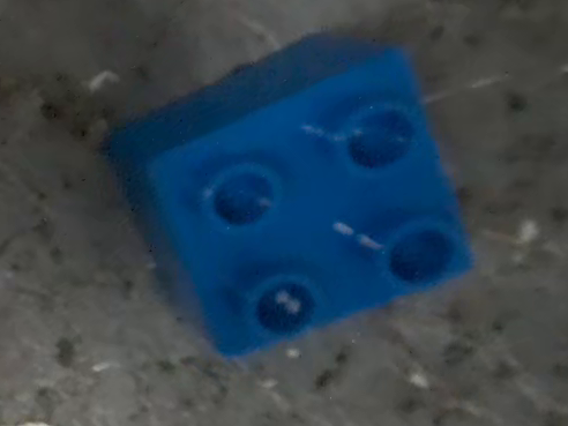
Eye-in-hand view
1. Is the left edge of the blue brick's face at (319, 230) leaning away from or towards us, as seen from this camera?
towards us
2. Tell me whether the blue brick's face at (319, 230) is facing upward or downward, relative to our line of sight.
downward
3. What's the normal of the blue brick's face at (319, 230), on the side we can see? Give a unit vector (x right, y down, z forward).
x=0.41, y=0.24, z=-0.88
